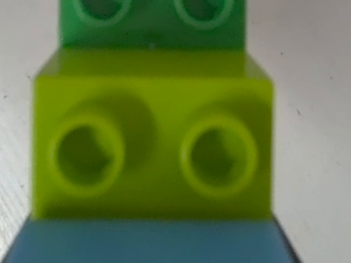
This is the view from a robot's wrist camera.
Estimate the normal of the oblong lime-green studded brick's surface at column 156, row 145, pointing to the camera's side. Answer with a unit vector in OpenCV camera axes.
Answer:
x=0.11, y=0.29, z=-0.95
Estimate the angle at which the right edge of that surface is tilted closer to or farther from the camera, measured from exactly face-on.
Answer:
5° farther
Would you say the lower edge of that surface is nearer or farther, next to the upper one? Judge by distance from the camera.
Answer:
Farther
